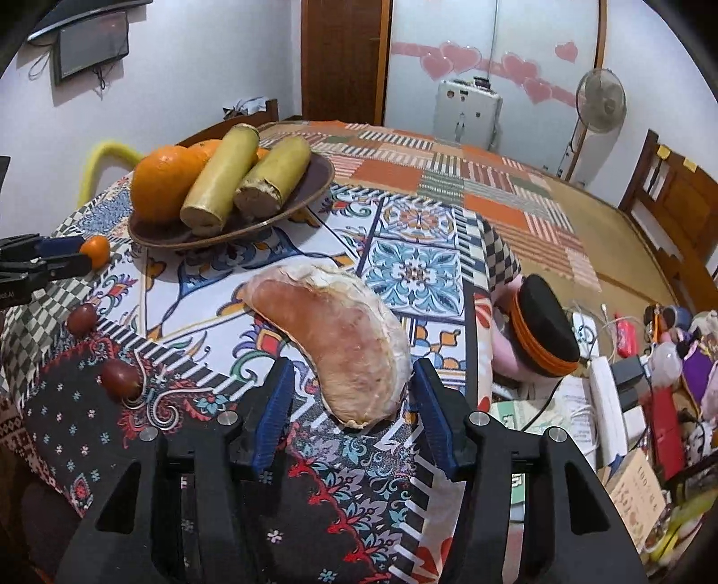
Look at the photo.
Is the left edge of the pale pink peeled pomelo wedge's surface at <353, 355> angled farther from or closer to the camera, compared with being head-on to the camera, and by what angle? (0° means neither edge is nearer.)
Farther from the camera by 18 degrees.

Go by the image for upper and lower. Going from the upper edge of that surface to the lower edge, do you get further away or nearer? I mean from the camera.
Nearer.

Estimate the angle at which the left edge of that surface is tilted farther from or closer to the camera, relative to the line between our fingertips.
Farther from the camera by 18 degrees.

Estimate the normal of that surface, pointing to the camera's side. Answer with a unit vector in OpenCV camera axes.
[-0.28, -0.41, -0.87]

